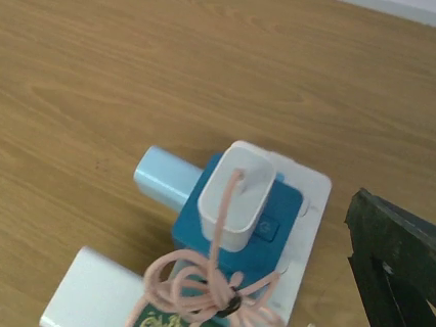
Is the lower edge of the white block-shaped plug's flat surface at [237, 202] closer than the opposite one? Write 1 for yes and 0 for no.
1
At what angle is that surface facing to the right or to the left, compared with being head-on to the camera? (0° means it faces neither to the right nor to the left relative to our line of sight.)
to the right by 2 degrees
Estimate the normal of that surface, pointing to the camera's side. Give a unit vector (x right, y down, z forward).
x=0.00, y=-0.33, z=-0.94
